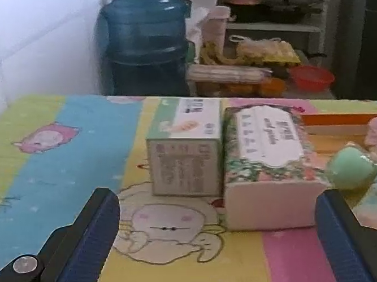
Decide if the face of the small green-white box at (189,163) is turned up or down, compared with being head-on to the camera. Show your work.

Normal (right, down, forward): (-0.09, 0.49, -0.87)
Result: Down

